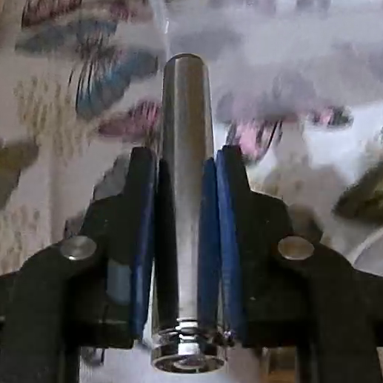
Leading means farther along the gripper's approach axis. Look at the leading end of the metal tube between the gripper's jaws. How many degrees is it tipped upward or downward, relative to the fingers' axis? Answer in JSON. {"direction": "up", "degrees": 19}
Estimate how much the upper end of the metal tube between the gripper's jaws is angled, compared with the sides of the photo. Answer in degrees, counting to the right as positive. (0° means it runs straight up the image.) 0
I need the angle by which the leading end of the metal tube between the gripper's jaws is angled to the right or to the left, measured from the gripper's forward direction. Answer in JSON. {"direction": "none", "degrees": 0}
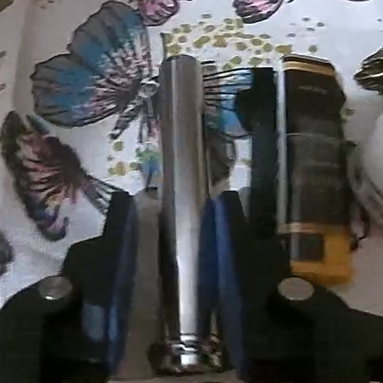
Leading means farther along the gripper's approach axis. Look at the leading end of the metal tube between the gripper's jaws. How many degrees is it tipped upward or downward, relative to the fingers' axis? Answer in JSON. {"direction": "up", "degrees": 35}
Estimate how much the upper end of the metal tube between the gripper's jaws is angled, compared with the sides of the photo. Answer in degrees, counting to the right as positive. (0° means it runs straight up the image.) -2
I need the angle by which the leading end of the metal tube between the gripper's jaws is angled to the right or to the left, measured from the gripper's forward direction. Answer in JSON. {"direction": "left", "degrees": 1}
